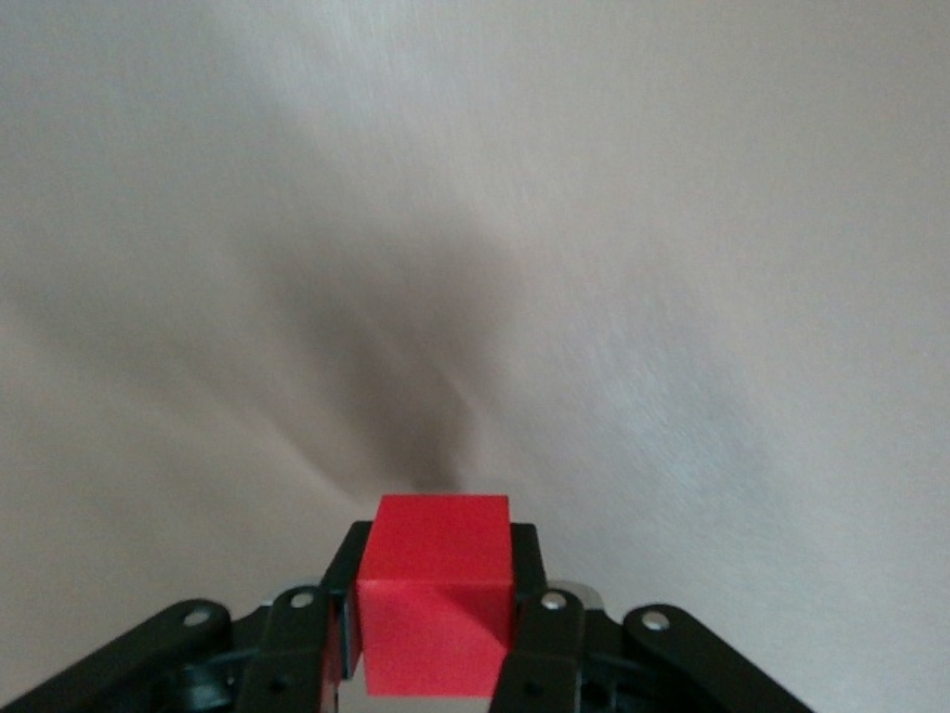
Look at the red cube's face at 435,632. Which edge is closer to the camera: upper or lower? The upper edge
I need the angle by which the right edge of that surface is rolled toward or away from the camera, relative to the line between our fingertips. 1° toward the camera
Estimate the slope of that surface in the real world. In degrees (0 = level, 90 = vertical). 3°
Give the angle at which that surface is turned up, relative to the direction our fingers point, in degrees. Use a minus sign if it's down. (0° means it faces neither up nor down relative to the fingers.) -14
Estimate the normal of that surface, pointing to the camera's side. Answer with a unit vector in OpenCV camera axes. (-0.03, 0.32, -0.95)
